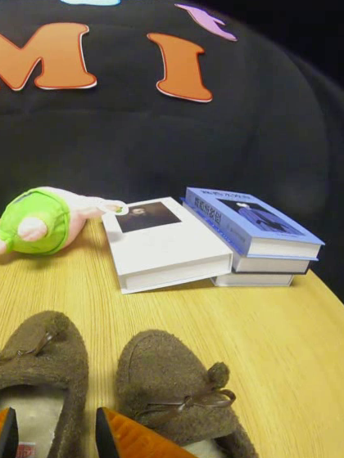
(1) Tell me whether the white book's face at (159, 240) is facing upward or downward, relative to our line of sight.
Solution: Upward.
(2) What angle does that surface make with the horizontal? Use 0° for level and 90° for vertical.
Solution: 12°.
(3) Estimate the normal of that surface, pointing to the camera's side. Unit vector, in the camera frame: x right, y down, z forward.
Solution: [-0.08, -0.88, -0.46]
